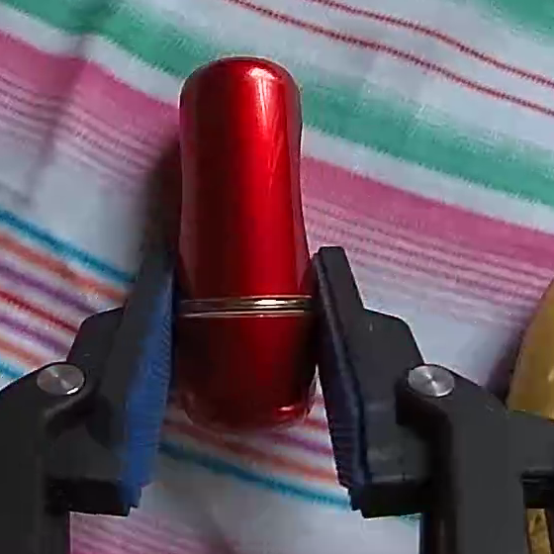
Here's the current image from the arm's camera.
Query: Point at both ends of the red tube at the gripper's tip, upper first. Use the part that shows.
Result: (233,57) and (251,428)
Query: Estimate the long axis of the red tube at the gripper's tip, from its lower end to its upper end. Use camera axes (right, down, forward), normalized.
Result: [-0.06, -0.99, 0.11]
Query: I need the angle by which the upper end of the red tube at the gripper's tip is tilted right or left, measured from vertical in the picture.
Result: 3 deg left.
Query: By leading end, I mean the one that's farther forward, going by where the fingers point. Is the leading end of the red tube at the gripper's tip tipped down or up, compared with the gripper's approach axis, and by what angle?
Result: 52 deg up.
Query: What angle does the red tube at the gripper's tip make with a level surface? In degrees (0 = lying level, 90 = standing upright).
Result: 3 deg.
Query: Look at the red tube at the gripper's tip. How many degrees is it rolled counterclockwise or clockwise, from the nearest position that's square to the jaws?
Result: 4 deg counterclockwise.
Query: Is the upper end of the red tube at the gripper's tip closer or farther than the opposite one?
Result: Farther.
